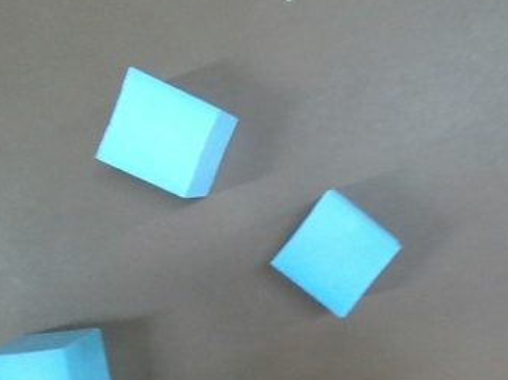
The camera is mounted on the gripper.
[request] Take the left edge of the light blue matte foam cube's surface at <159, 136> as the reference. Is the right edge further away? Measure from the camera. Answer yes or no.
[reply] no
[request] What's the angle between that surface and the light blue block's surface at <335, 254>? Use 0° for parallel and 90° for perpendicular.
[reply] 2 degrees
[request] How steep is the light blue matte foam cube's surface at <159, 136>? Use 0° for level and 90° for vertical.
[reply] 2 degrees
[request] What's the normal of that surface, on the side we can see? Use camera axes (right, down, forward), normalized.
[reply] x=-0.17, y=0.05, z=-0.98
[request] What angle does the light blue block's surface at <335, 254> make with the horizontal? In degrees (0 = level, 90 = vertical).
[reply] 2 degrees
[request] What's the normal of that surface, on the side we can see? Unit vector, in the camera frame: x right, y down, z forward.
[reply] x=-0.20, y=0.03, z=-0.98
